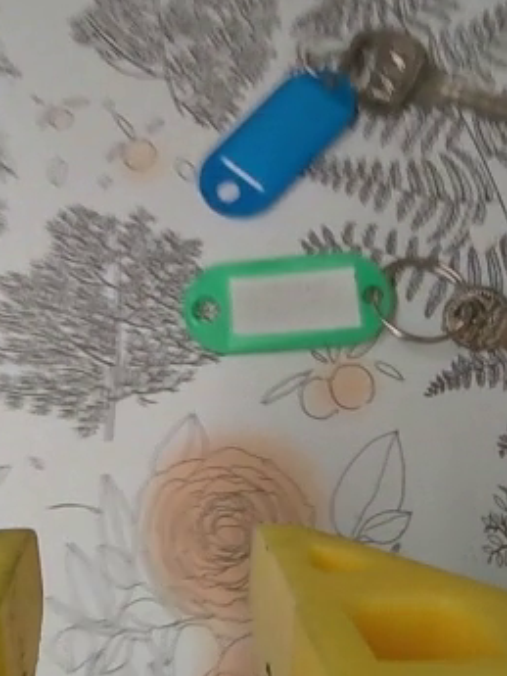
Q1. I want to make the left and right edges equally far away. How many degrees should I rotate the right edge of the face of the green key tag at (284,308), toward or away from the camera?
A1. Turn it 3° away from the camera.

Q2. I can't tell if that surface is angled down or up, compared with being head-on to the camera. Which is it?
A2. Up.

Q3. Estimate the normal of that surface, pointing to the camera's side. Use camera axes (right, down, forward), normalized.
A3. [-0.08, -0.16, -0.98]

